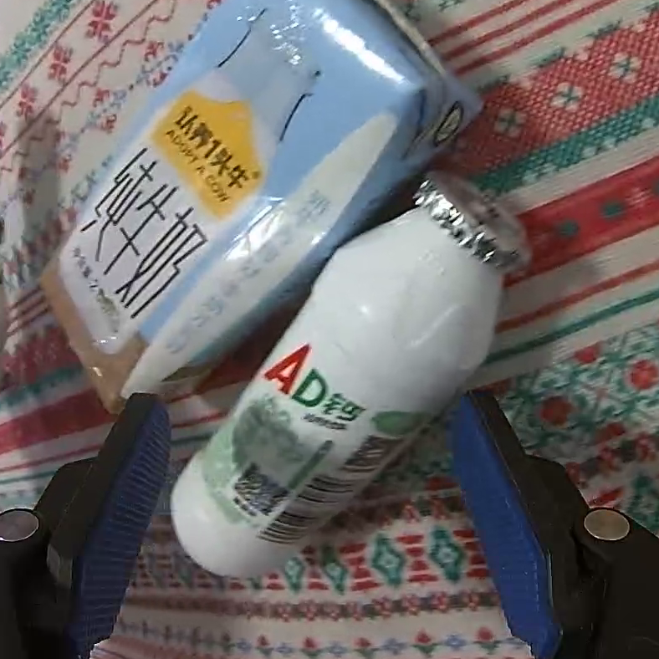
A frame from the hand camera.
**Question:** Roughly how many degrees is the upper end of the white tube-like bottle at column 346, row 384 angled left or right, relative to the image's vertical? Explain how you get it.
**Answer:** Ends: upper column 487, row 198; lower column 197, row 563
Result: Right by 38°

